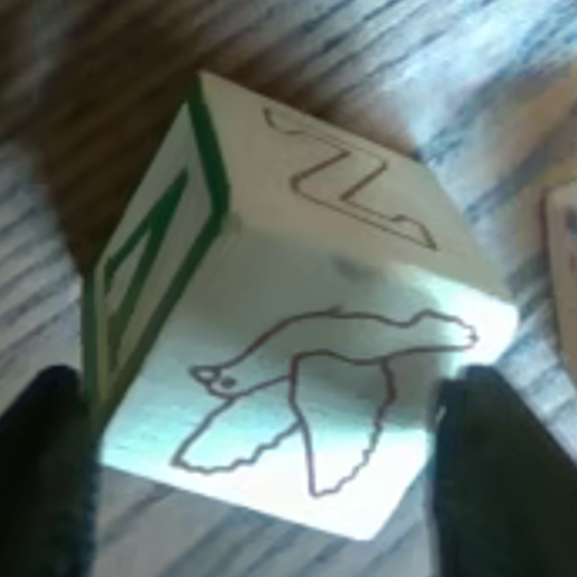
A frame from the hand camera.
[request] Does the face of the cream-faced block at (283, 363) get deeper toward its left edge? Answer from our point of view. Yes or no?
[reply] no
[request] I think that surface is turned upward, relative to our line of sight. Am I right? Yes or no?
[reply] no
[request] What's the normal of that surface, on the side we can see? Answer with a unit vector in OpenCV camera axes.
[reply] (0.15, 0.48, -0.86)
